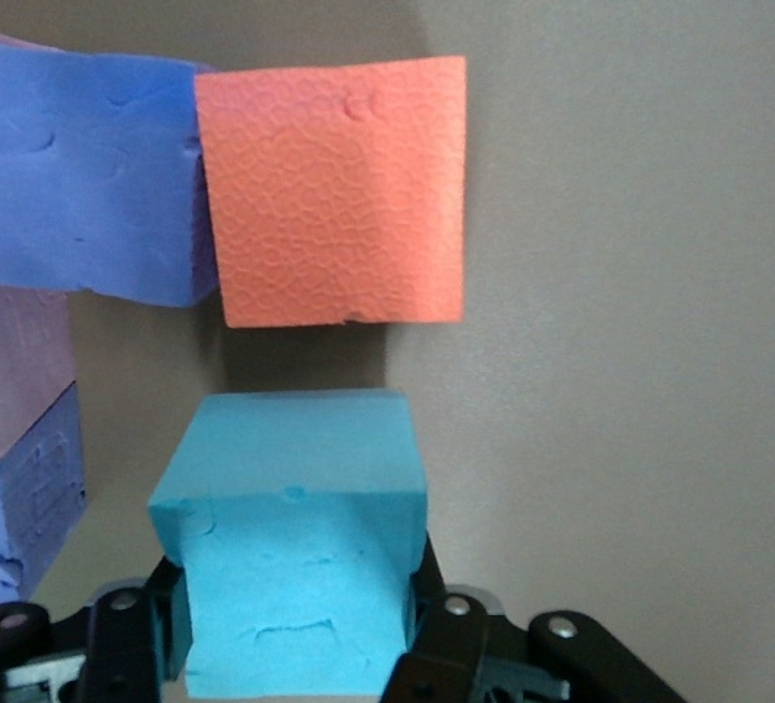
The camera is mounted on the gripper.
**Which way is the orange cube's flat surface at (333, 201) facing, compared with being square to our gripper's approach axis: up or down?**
Down.

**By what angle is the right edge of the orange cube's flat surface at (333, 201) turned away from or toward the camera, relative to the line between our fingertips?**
5 degrees toward the camera.

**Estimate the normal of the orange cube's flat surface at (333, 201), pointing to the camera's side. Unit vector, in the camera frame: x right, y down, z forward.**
(-0.01, 0.33, -0.95)

